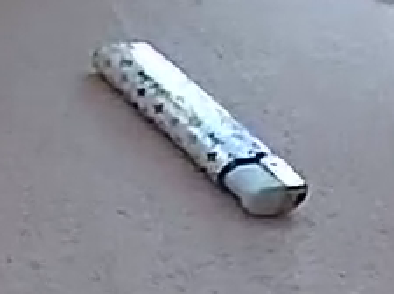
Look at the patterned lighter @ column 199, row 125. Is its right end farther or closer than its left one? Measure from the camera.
closer

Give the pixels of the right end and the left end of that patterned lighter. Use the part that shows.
column 289, row 214 and column 106, row 40

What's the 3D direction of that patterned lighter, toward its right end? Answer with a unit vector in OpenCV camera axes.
x=0.56, y=0.58, z=-0.59

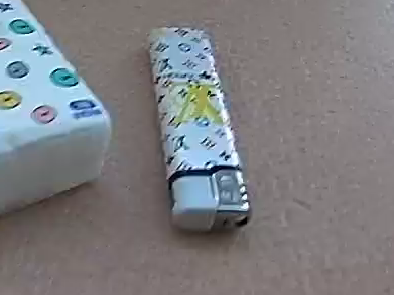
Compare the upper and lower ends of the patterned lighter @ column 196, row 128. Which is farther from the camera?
upper

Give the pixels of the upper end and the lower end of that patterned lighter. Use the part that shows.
column 172, row 26 and column 215, row 230

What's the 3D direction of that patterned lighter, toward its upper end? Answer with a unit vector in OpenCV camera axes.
x=-0.15, y=-0.76, z=0.63

